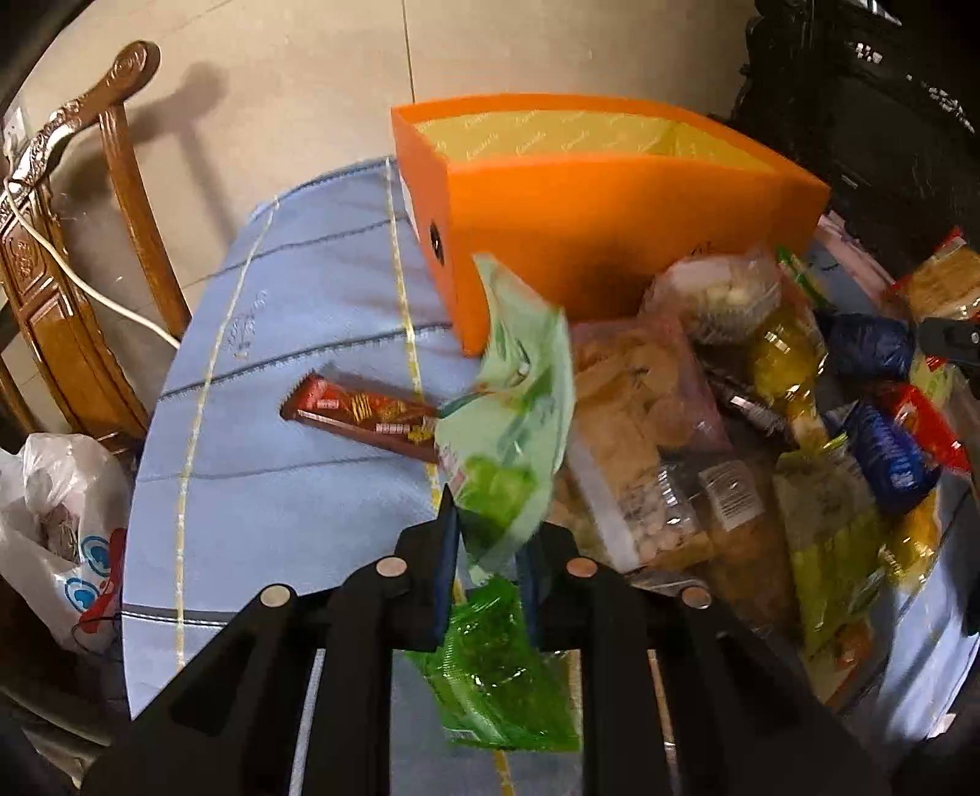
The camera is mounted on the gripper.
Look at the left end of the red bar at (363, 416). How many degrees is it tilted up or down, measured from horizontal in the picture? 18° up
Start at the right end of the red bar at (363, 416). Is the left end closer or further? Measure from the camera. Further
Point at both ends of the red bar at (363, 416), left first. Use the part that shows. (286, 390) and (442, 441)
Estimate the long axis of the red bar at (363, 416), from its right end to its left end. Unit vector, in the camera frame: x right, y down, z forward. (-0.95, -0.26, 0.16)
